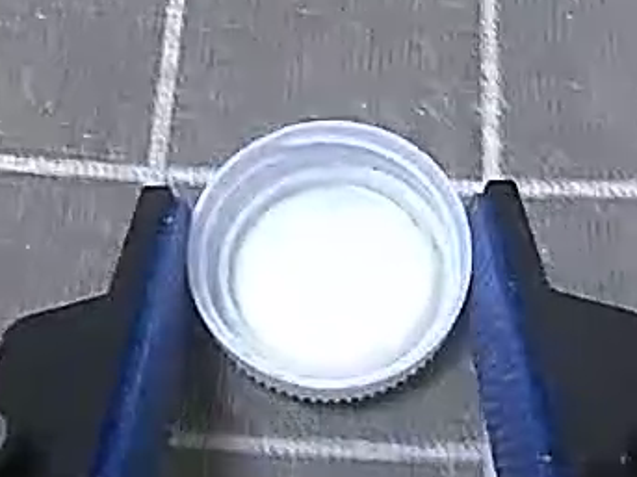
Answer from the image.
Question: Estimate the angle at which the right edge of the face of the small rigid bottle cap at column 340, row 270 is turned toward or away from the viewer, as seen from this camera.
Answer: 3° toward the viewer.

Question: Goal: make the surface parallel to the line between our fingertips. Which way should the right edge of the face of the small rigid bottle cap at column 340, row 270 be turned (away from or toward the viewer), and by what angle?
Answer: Turn it 4° away from the viewer.

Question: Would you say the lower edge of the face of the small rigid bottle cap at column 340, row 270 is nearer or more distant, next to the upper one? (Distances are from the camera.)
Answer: Nearer.

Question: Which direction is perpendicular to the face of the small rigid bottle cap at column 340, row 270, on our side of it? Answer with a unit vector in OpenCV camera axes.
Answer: x=-0.06, y=-0.28, z=-0.96

